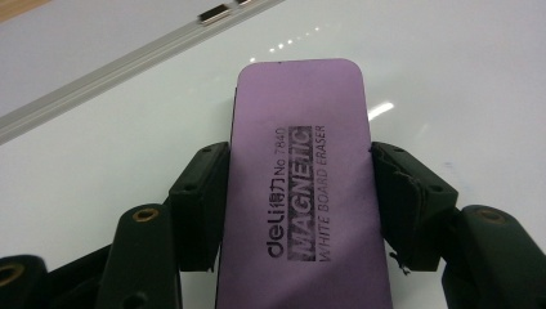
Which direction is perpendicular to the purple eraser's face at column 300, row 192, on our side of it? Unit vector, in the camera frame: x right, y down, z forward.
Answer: (-0.07, -0.42, -0.91)
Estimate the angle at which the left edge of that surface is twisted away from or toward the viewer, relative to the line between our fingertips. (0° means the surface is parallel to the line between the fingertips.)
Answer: 4° away from the viewer
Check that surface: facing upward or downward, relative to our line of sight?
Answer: Upward
